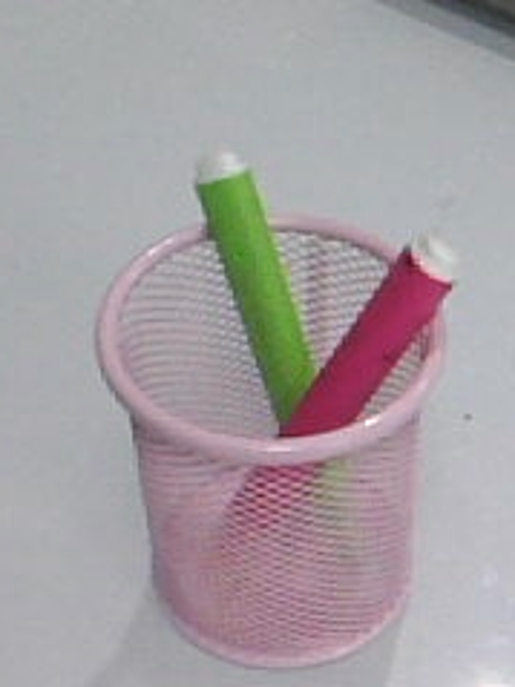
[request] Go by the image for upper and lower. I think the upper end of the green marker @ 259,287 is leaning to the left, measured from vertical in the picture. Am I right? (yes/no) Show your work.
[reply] Ends: upper 213,152; lower 303,414
Result: yes
